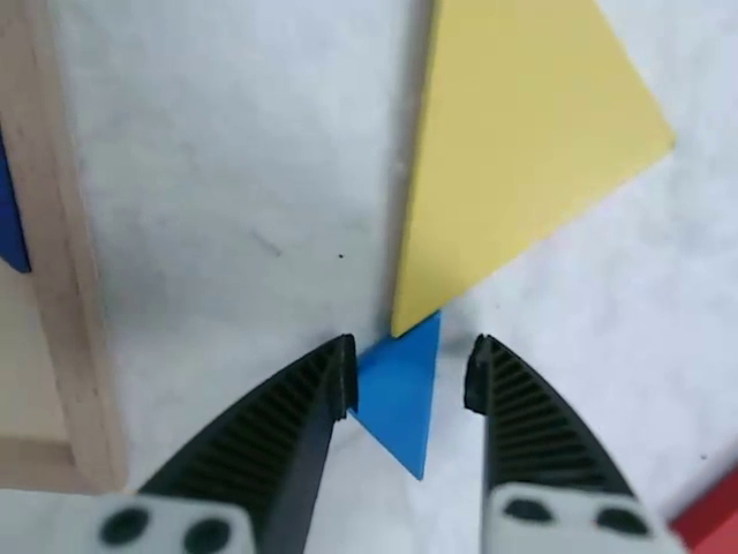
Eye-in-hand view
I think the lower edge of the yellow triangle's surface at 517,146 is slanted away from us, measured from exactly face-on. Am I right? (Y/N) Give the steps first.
Normal (right, down, forward): [-0.06, 0.38, -0.92]
Result: Y
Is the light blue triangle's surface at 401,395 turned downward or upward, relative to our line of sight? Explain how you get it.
Normal (right, down, forward): [-0.12, 0.36, -0.93]
Result: downward
